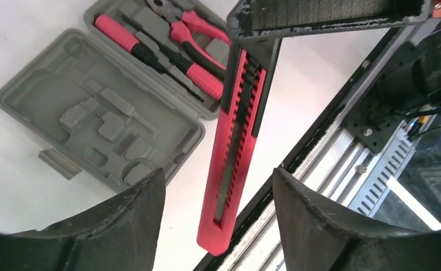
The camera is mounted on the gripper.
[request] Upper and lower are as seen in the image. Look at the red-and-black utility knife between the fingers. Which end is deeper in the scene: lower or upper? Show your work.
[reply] Ends: upper (x=258, y=36); lower (x=212, y=254)
Axis, lower to upper (right, down, forward): (0.17, -0.92, -0.36)
Result: the lower end
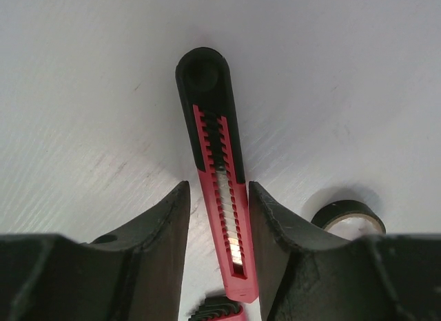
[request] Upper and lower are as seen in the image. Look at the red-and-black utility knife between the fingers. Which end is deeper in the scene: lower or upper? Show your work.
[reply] Ends: upper (x=199, y=48); lower (x=243, y=303)
Axis, lower to upper (right, down, forward): (-0.15, -0.90, -0.41)
Result: the lower end
